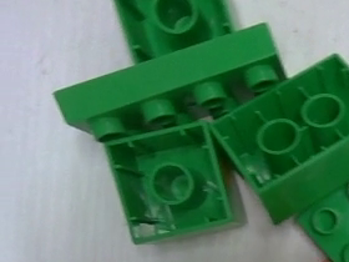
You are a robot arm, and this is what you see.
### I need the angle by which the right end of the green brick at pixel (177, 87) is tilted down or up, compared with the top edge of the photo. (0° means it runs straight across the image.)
18 degrees up

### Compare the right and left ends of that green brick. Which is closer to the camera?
right

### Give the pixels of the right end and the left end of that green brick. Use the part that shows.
(277, 54) and (67, 123)

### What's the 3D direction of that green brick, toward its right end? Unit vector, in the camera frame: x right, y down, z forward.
(0.90, -0.37, -0.22)

